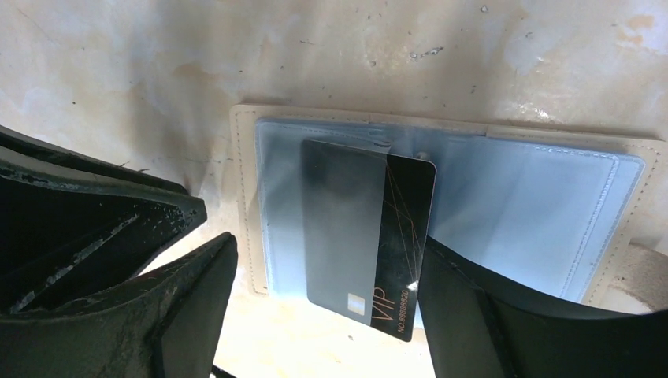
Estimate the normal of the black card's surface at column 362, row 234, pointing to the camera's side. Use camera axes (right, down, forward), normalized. [-0.50, 0.33, -0.80]
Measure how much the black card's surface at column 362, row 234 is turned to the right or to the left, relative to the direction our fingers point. Left by 33 degrees.
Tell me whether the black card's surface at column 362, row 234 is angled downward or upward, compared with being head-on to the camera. Down.
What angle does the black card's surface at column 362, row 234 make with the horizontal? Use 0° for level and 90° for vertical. 16 degrees.
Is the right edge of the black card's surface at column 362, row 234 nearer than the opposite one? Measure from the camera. Yes.
